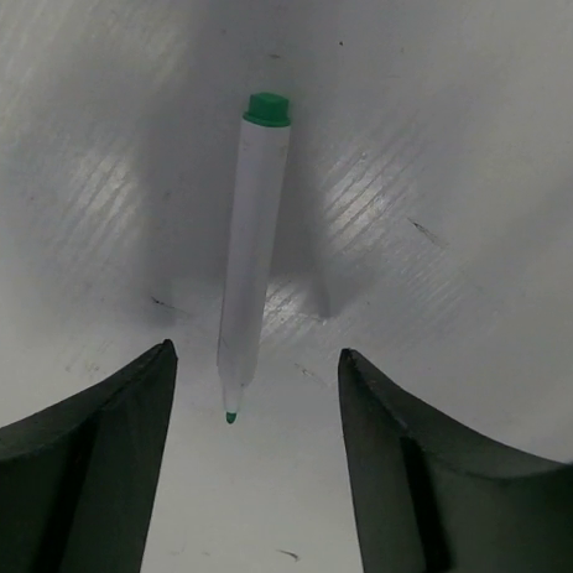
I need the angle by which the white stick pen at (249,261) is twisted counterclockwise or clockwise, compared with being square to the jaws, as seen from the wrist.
8 degrees CW

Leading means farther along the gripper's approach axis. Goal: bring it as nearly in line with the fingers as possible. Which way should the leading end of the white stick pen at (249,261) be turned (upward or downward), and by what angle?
turn it 70 degrees down

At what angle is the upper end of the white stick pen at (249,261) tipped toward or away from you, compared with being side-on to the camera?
29 degrees toward

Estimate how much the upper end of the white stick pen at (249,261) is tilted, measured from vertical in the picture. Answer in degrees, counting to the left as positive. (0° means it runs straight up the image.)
-7

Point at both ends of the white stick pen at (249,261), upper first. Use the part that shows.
(270,93) and (229,422)

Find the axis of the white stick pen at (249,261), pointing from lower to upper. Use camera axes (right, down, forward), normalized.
[0.15, -0.87, -0.47]

